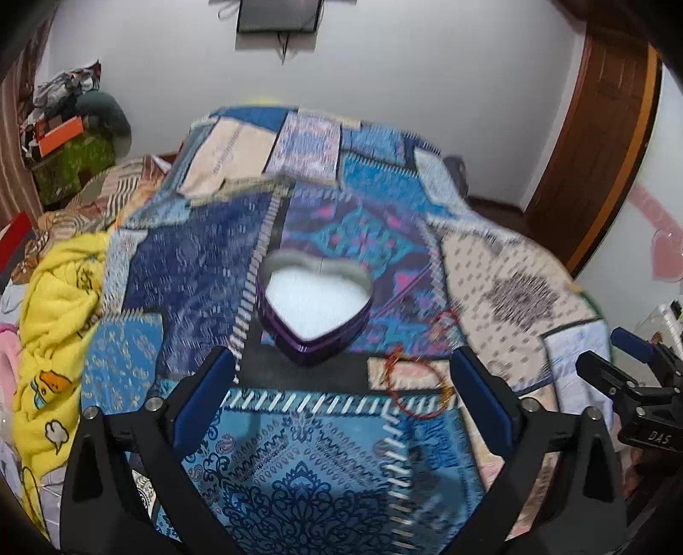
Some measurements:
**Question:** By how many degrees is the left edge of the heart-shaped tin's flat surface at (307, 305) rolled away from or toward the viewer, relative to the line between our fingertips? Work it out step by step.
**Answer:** Normal (right, down, forward): (0.22, -0.79, -0.57)
Line between the fingertips: (1.00, 0.01, 0.01)
Result: 12° toward the viewer

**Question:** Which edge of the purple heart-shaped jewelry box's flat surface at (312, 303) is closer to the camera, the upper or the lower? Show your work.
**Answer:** Normal (right, down, forward): (0.23, -0.79, -0.56)
Result: the lower edge

